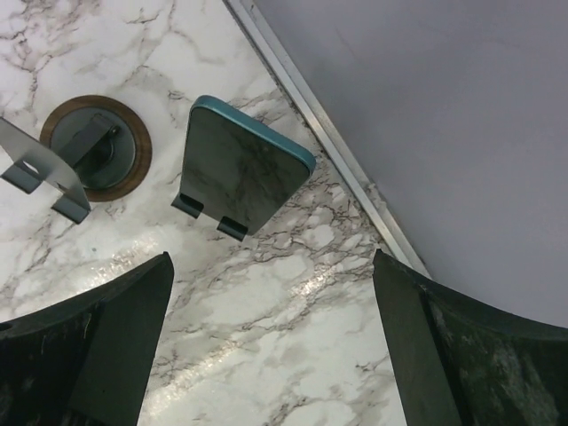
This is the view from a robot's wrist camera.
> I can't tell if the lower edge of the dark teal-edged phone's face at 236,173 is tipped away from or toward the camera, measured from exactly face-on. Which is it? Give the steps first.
Normal (right, down, forward): [-0.39, 0.83, -0.39]
Result: Away.
